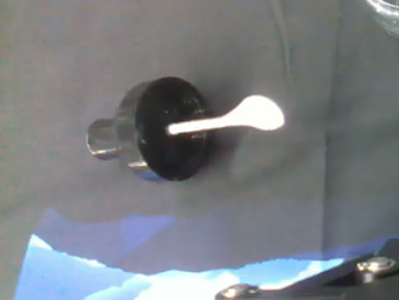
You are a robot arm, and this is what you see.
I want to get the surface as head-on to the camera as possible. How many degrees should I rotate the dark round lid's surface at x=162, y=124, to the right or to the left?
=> Turn it 49 degrees left.
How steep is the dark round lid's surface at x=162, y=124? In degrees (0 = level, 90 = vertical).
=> 72 degrees.
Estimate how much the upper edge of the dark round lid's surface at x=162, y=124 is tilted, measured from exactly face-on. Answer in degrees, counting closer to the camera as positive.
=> -5
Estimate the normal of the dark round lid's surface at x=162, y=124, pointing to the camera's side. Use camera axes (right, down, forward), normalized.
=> x=0.78, y=-0.05, z=-0.62
